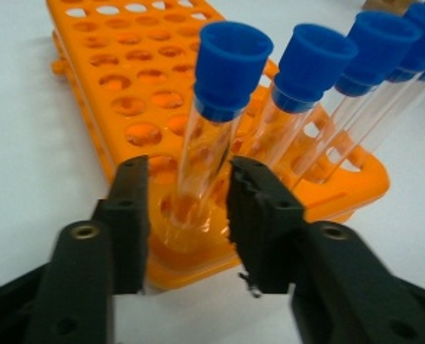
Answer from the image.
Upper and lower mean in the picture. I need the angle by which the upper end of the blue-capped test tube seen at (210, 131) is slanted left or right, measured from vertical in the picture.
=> 16° right.
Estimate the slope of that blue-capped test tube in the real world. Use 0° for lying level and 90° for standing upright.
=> 87°.
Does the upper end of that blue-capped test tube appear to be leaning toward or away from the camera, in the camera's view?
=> Toward the camera.
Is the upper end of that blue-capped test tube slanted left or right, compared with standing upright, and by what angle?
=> 0°.
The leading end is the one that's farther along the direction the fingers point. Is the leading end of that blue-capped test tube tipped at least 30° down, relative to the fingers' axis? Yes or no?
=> Yes.
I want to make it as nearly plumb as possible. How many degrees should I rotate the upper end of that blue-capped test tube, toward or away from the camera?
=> Turn it 3° away from the camera.
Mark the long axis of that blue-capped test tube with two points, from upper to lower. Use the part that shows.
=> (241, 24) and (181, 228)
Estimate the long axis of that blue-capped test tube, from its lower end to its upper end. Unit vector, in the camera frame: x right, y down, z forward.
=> (0.21, -0.59, -0.78)
